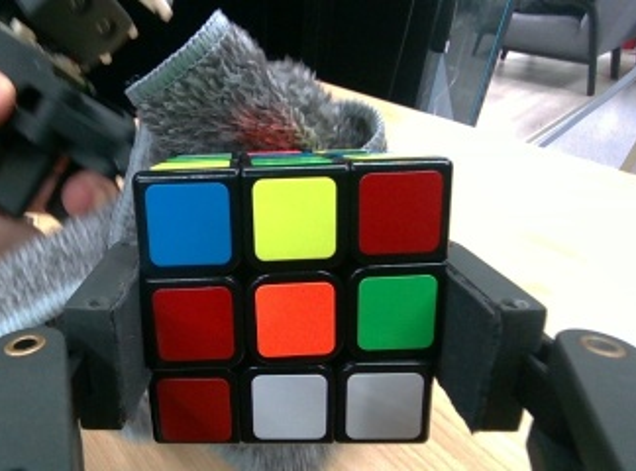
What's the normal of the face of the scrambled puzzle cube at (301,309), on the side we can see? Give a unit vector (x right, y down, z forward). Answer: [0.16, 0.19, -0.97]
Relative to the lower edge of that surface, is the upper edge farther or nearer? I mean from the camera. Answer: Nearer
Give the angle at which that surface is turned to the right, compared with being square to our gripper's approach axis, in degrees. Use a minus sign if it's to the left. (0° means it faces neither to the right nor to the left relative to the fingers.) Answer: 0
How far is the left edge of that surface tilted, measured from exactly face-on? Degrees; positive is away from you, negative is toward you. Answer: -8
